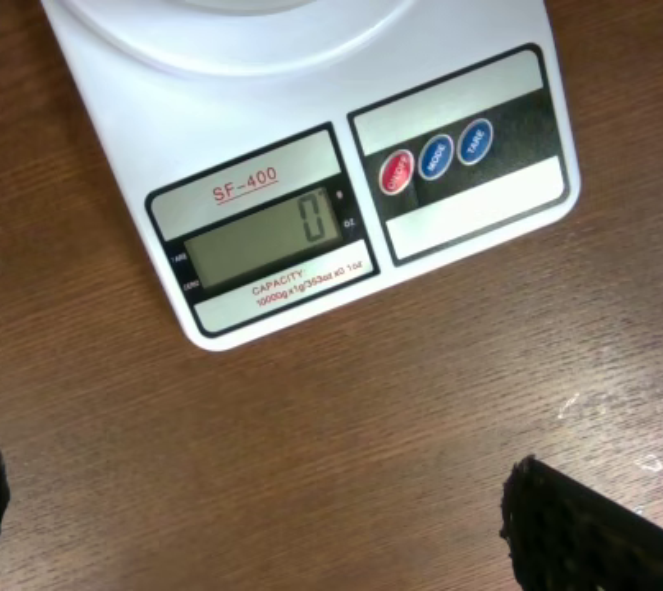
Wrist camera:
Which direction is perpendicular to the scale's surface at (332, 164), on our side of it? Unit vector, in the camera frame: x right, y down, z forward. [0.19, 0.24, -0.95]
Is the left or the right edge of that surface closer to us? The left edge.
